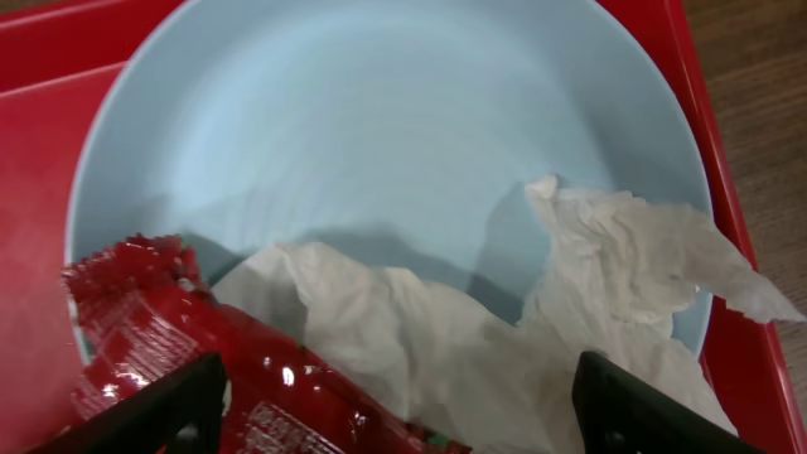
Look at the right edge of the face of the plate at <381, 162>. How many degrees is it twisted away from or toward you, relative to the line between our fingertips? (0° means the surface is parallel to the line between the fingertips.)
3 degrees away
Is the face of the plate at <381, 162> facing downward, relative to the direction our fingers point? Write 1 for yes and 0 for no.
0
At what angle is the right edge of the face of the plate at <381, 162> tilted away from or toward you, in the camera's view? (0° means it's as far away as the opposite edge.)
0 degrees
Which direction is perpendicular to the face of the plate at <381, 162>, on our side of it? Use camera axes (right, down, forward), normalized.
[0.05, 0.02, -1.00]
